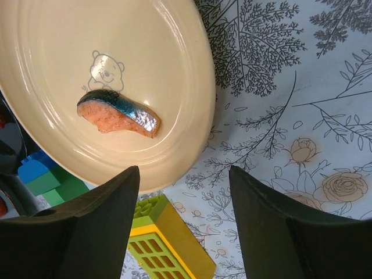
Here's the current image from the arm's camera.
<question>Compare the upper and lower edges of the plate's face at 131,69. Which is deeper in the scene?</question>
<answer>lower</answer>
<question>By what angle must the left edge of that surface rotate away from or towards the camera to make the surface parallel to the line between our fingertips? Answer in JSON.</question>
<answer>{"turn": "towards", "degrees": 23}</answer>
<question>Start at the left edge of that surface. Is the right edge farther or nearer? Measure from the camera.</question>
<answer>nearer</answer>
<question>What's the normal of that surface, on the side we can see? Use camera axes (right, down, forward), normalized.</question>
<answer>(-0.40, 0.41, -0.82)</answer>
